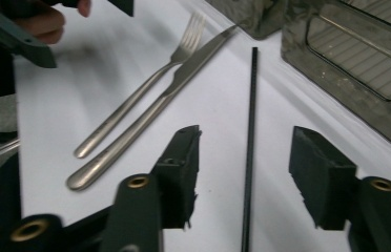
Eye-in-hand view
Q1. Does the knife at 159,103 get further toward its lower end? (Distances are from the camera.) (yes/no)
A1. no

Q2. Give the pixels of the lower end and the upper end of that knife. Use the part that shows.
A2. 76,192 and 233,23

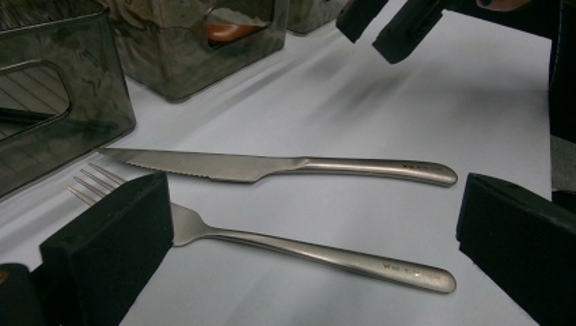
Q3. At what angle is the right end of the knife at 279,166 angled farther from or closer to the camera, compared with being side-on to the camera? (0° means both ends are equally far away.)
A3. 9° farther

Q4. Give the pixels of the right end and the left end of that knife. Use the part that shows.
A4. 457,170 and 95,161

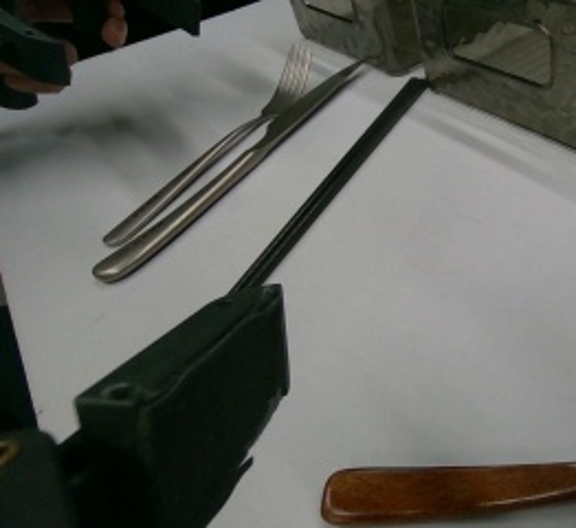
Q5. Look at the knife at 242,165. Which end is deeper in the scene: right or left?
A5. right

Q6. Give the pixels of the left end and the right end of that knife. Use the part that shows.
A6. 108,285 and 362,58

